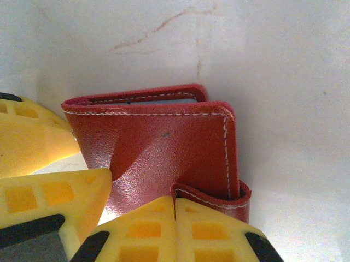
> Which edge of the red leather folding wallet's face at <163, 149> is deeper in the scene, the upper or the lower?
Lower
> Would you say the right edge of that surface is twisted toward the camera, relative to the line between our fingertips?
Yes
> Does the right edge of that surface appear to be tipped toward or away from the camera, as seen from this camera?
Toward
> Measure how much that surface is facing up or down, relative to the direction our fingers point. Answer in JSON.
{"direction": "down", "degrees": 3}
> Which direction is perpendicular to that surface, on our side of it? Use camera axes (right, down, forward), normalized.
[-0.36, 0.46, -0.81]
